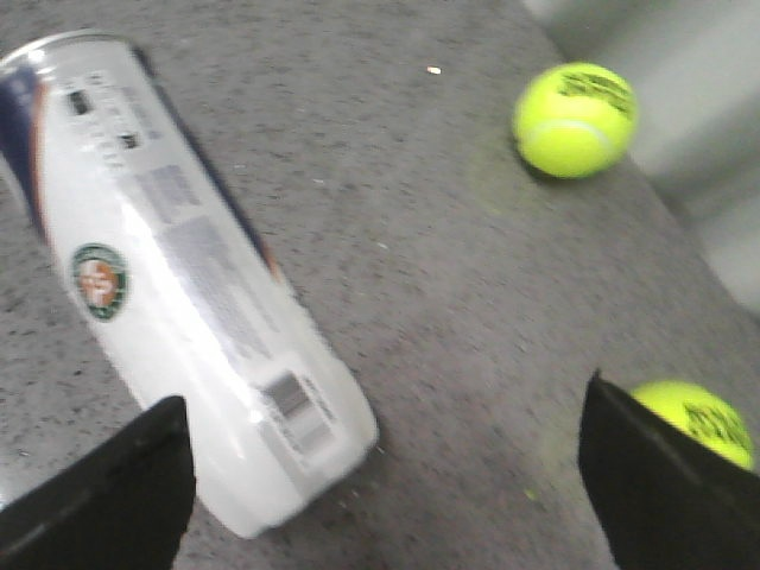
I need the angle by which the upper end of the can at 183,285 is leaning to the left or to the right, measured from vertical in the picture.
33 degrees left.

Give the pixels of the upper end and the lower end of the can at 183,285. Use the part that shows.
26,45 and 319,496

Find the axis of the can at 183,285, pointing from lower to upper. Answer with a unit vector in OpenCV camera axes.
[-0.56, -0.82, 0.07]

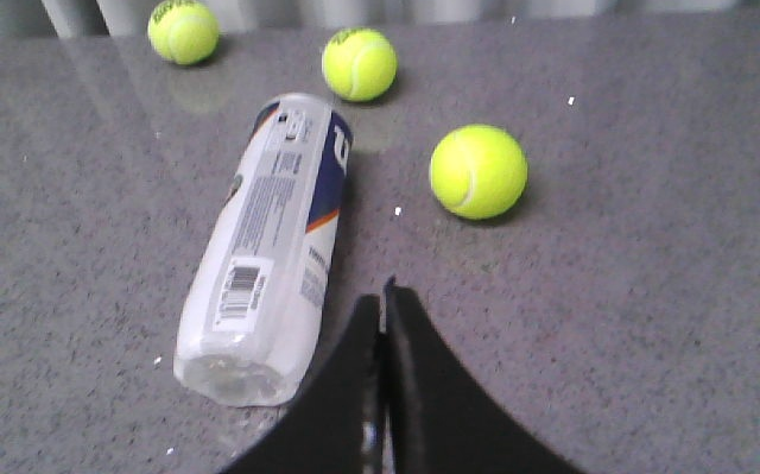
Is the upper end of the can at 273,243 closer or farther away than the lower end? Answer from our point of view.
Farther away.

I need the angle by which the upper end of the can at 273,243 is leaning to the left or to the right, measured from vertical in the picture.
13 degrees right.

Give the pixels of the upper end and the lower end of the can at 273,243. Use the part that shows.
309,94 and 234,406

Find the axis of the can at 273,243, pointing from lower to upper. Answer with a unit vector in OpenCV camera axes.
[0.05, -0.76, 0.65]

